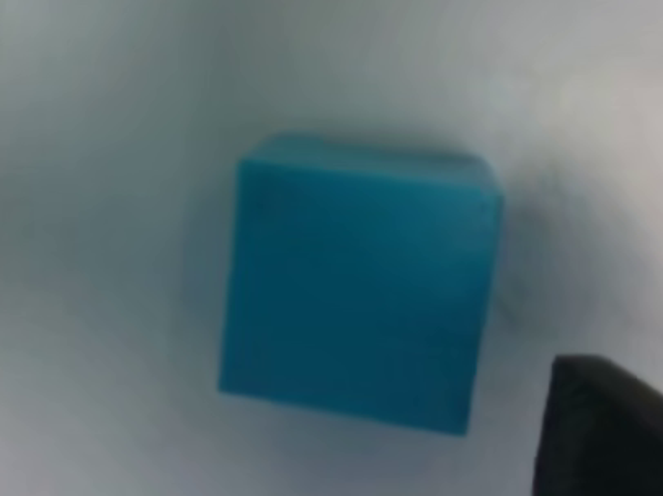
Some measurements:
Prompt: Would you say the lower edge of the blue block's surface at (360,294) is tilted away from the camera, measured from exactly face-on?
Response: Yep

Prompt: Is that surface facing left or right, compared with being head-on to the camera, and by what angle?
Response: Left by 6 deg

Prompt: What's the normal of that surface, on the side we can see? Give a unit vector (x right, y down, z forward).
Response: [-0.12, 0.20, -0.97]

